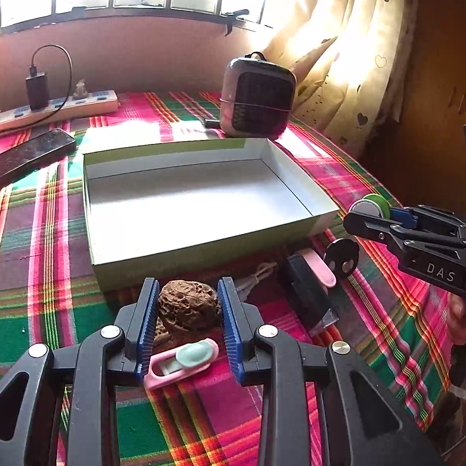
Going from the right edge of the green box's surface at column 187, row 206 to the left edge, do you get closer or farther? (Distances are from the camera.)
closer
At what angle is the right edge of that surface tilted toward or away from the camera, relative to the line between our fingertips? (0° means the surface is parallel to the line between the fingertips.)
6 degrees away
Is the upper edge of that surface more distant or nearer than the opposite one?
more distant
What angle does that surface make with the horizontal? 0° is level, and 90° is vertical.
1 degree
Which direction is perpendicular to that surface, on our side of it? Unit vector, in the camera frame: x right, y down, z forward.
x=0.25, y=-0.65, z=-0.72
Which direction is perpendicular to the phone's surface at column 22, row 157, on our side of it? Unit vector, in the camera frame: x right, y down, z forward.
x=0.23, y=-0.66, z=-0.71
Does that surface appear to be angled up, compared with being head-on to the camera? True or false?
true
